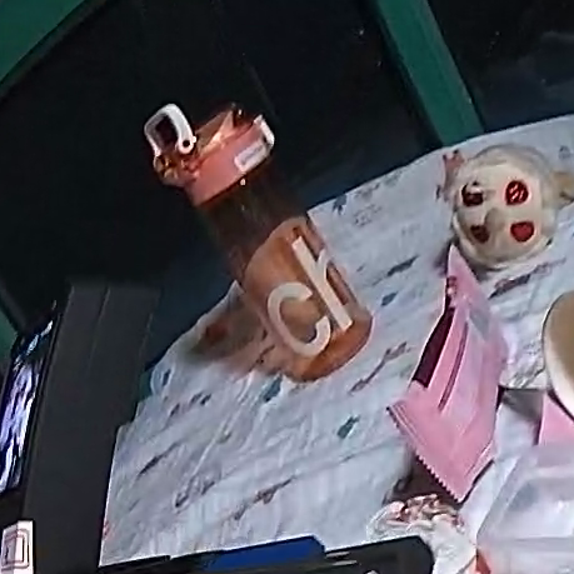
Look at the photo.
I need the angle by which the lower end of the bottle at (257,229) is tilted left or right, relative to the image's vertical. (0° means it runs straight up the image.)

right by 29°

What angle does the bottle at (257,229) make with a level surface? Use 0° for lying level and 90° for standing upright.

89°

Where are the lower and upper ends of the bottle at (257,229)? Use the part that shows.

(340,366) and (184,90)

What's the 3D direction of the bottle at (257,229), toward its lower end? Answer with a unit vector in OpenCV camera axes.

[0.54, 0.82, 0.19]

